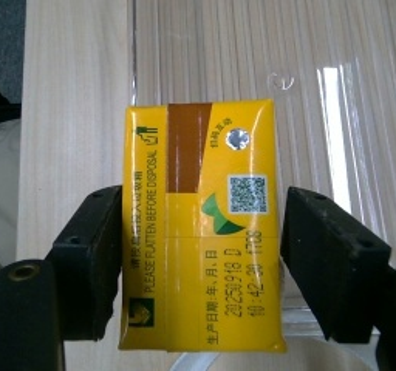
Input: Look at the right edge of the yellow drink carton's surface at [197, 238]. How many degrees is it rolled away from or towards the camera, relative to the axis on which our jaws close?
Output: towards by 7°
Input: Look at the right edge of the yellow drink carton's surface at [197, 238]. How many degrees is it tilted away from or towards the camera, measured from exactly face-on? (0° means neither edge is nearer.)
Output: towards by 2°
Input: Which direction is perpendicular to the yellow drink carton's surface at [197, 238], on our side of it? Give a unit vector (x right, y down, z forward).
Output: (-0.04, -0.16, -0.99)
